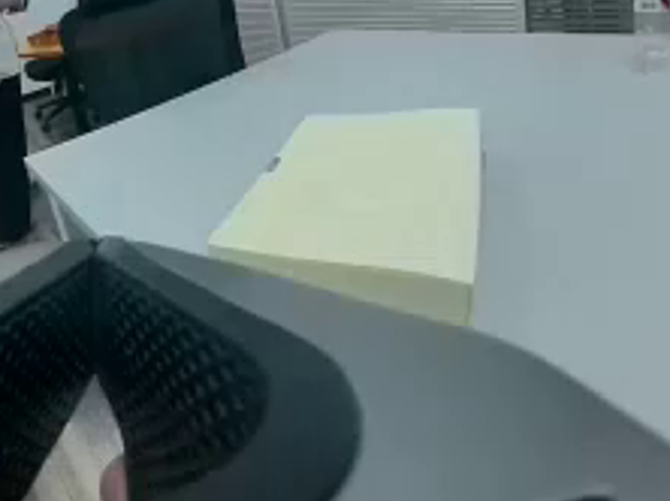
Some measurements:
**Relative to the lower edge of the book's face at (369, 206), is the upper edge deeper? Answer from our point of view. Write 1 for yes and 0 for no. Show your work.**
Normal (right, down, forward): x=-0.05, y=-0.78, z=-0.63
Result: 1

